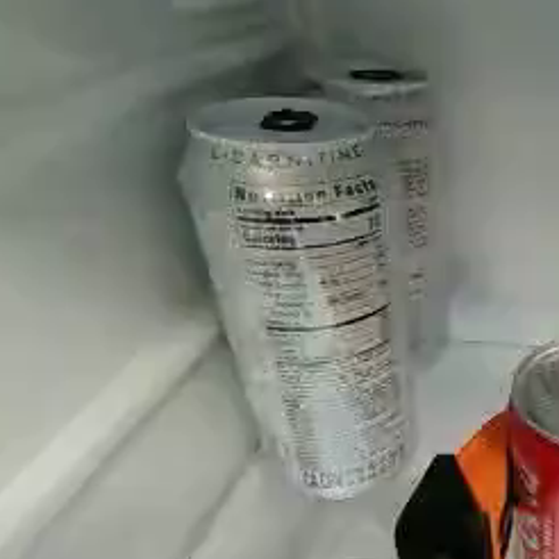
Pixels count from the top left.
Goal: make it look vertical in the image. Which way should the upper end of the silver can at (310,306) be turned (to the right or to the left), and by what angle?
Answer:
turn it 11° right
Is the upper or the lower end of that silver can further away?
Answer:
lower
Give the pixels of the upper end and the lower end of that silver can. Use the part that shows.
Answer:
(270,98) and (348,496)
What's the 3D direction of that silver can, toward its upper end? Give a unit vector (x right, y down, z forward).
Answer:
x=-0.15, y=-0.88, z=-0.45
